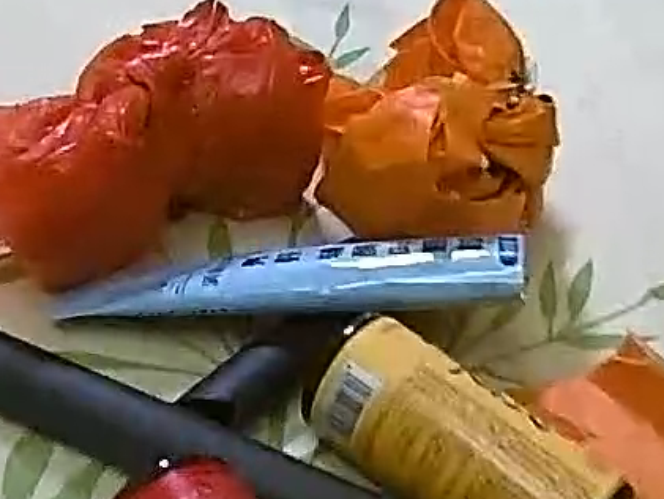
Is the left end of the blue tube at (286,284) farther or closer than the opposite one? farther
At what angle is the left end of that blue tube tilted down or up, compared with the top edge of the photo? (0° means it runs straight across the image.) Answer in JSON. {"direction": "down", "degrees": 4}
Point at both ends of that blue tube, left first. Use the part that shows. (44,307) and (528,270)
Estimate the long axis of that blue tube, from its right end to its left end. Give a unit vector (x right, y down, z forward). x=-0.98, y=0.08, z=0.18
